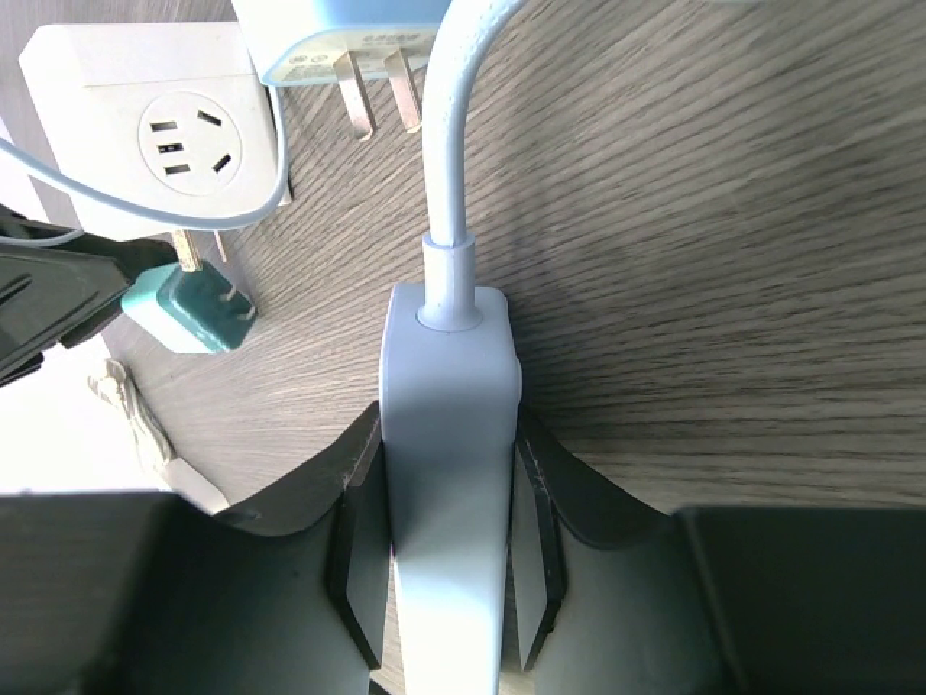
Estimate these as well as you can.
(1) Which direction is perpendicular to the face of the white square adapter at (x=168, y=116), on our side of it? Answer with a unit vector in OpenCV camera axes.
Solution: (0.66, 0.21, -0.72)
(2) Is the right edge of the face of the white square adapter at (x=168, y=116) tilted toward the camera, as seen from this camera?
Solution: no
